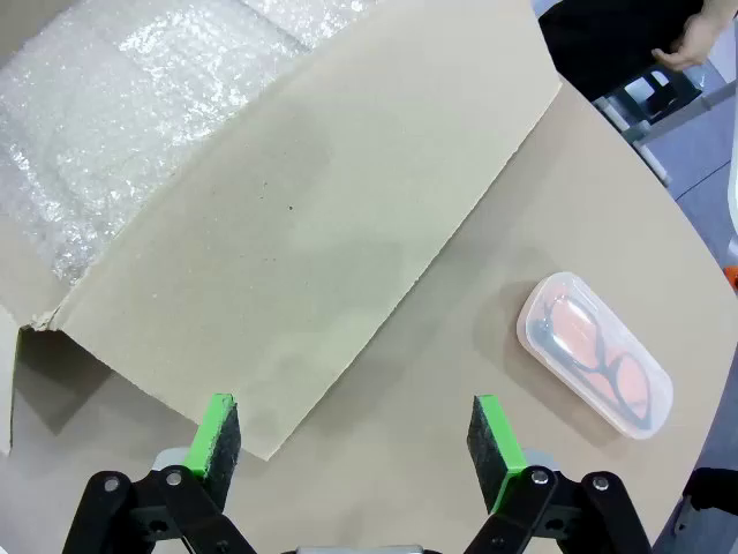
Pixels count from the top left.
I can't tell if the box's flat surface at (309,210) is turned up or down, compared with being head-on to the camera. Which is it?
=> down
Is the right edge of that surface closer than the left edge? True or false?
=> false
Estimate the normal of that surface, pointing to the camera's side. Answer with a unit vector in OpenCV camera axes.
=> x=0.59, y=0.29, z=-0.76
